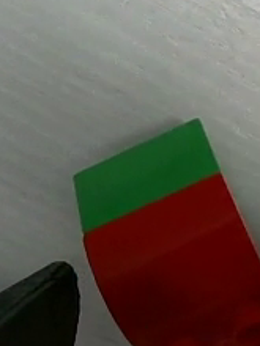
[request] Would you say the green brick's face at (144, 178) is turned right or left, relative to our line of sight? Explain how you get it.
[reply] Normal (right, down, forward): (-0.40, -0.75, -0.52)
Result: Left
